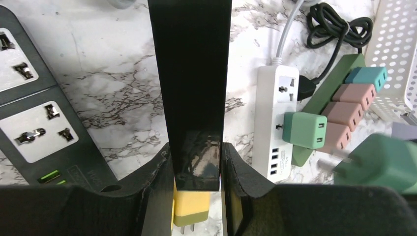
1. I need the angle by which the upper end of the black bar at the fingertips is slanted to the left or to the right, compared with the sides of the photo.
left by 4°
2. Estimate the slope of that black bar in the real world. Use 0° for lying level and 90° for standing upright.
21°
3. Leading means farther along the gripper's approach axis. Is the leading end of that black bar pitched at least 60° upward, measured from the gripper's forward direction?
yes
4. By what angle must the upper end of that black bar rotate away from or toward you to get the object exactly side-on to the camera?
turn it away from me by 36°
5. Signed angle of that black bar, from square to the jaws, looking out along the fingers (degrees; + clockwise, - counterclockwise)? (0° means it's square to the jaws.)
-2
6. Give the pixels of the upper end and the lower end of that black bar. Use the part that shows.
(186, 0) and (200, 191)
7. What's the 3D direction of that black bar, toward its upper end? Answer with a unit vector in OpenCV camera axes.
(-0.03, -0.82, -0.57)
